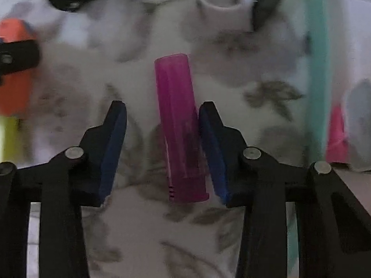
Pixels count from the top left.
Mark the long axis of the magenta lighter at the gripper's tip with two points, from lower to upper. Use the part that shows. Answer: [189, 203] and [169, 55]
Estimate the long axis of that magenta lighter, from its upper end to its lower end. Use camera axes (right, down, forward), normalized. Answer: [0.14, 0.99, 0.02]
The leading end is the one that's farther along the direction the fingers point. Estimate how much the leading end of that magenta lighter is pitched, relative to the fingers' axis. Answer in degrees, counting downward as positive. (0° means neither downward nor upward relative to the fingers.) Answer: -53
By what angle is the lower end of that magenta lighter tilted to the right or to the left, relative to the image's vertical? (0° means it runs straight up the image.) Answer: right by 8°
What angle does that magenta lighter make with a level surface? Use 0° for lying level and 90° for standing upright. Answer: 2°
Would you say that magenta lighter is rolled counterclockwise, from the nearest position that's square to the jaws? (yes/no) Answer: yes
